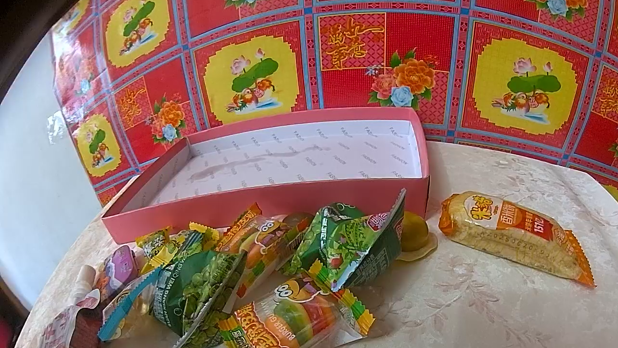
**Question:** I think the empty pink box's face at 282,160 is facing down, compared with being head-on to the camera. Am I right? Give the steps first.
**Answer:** Normal (right, down, forward): (-0.16, -0.87, -0.47)
Result: no

